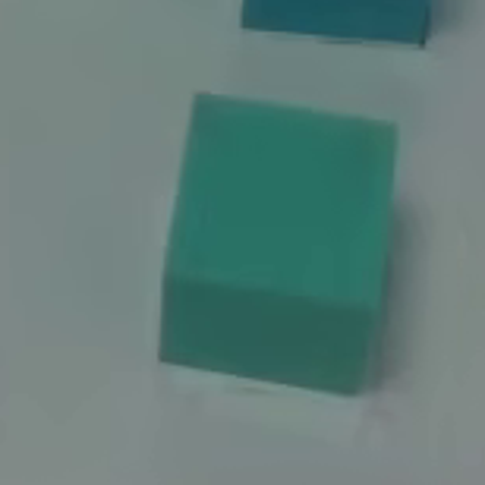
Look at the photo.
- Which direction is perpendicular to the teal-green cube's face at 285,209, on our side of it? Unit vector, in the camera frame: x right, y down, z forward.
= x=0.07, y=-0.49, z=-0.87
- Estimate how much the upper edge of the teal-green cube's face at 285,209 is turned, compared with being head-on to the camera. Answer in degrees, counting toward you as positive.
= -30
